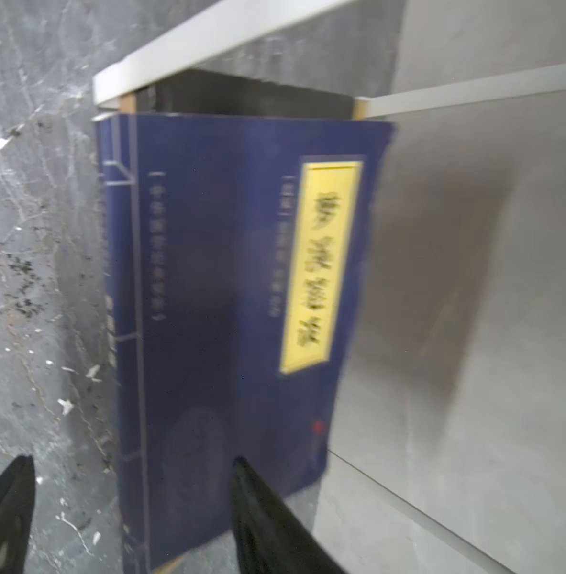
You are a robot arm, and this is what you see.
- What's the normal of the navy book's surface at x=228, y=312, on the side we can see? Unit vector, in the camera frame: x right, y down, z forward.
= x=0.76, y=0.25, z=-0.61
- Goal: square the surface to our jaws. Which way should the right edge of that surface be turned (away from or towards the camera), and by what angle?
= Turn it 25 degrees towards the camera.
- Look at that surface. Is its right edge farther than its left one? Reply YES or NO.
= YES
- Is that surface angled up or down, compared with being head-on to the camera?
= Down.
